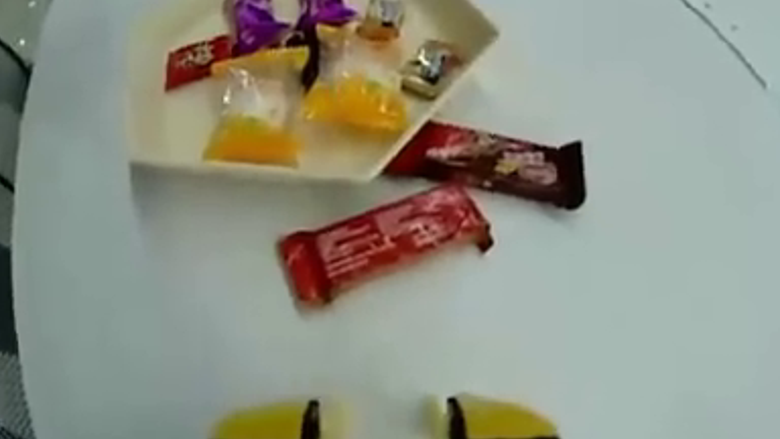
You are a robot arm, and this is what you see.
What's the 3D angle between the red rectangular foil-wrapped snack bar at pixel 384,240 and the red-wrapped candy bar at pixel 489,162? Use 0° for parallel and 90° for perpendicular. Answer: 35 degrees.
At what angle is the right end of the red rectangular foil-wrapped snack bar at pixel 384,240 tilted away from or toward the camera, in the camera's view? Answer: Away from the camera by 8 degrees.
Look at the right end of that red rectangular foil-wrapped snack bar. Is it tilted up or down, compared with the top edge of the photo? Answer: Up.
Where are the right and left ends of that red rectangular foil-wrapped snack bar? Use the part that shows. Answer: 480,200 and 288,279
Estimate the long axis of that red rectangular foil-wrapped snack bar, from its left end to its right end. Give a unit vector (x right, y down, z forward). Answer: [0.92, -0.37, 0.17]
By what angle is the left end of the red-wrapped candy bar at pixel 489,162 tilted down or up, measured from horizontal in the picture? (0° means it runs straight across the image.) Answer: Up by 10 degrees.
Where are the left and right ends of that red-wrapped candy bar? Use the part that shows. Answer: 388,146 and 588,181
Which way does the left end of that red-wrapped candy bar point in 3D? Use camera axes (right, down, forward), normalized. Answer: [-0.98, -0.17, 0.09]
